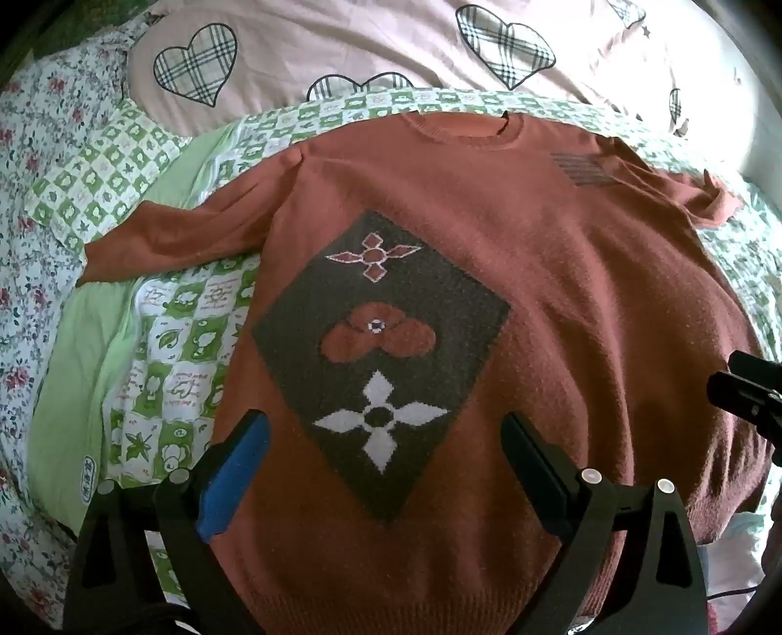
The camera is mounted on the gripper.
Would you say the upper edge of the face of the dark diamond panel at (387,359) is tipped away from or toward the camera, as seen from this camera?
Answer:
Away.
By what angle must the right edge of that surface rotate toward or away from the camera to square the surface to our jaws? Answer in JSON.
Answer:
{"turn": "away", "degrees": 6}
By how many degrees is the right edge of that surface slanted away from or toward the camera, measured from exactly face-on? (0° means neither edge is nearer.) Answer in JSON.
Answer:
{"direction": "toward", "degrees": 5}
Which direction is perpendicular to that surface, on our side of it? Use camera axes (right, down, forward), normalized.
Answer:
(-0.07, -0.61, -0.79)
